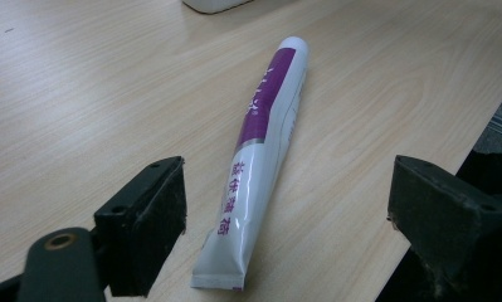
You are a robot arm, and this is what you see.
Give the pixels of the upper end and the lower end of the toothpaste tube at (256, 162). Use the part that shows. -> (297, 38) and (212, 292)
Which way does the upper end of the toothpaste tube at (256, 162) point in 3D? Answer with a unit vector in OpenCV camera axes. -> [0.27, -0.76, 0.60]
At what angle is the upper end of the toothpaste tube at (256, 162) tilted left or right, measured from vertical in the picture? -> Right by 19°.
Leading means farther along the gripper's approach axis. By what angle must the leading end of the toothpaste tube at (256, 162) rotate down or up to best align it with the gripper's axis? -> Turn it down by 33°.
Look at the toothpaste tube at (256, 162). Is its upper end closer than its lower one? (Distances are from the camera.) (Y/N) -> N
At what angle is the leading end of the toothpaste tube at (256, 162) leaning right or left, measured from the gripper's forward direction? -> Right by 16°.
